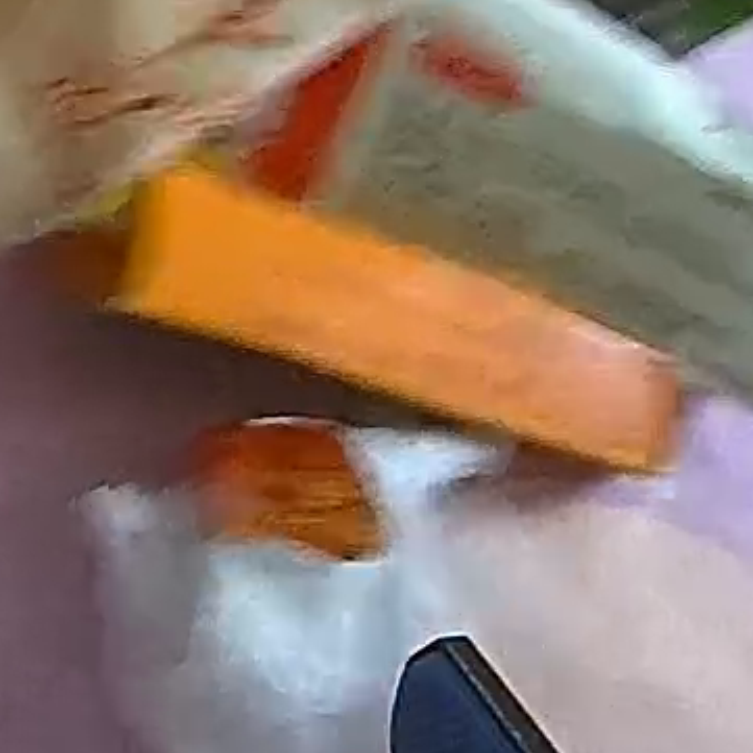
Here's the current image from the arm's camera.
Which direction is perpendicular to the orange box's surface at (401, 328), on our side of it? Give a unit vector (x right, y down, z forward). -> [0.58, -0.03, -0.82]
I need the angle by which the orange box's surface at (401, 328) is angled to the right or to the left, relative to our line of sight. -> 36° to the right
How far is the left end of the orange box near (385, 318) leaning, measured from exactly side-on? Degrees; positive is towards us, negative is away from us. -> 36
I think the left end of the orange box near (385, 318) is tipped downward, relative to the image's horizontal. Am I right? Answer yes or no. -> No
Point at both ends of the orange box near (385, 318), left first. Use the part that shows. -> (84, 216) and (681, 426)
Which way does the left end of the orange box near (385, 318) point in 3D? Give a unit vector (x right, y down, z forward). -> [-0.79, -0.25, -0.55]
